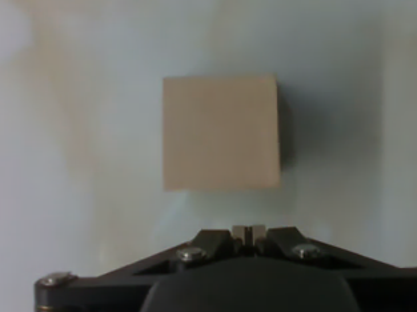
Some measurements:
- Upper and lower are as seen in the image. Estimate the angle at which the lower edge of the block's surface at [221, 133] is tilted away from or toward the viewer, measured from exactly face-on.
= 0°.
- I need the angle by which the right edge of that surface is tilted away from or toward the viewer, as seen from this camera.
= 2° toward.
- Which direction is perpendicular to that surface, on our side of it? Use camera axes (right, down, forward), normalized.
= x=-0.06, y=0.04, z=-1.00
